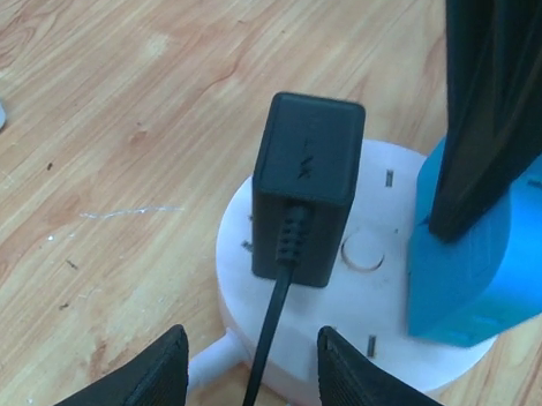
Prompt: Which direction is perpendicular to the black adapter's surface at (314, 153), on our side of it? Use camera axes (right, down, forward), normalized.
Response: x=0.04, y=-0.55, z=-0.84

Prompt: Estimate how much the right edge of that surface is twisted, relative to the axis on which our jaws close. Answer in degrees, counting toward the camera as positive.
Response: -1

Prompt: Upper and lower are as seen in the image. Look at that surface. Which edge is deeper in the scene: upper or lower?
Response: the upper edge

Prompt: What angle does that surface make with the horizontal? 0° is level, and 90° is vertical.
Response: 3°

